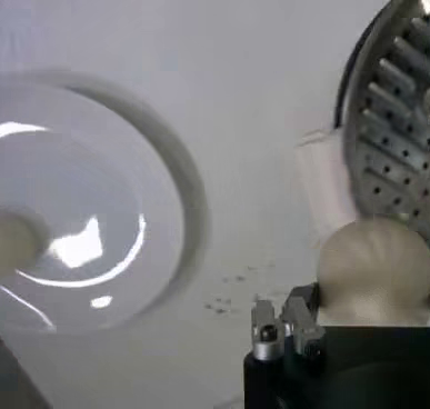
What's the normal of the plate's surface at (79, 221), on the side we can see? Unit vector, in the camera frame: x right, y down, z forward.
[-0.23, 0.25, -0.94]
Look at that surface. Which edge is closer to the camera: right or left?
right
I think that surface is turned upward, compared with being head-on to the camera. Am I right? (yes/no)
no
